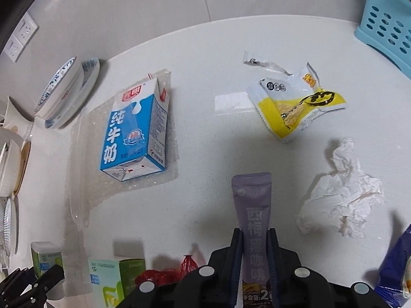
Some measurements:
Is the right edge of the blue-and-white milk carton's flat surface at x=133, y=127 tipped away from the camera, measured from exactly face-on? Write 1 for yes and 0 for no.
0
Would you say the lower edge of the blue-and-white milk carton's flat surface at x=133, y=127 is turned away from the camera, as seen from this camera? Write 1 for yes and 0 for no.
0
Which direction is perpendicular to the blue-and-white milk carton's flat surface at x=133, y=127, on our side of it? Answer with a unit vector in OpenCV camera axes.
x=-0.27, y=-0.43, z=-0.86
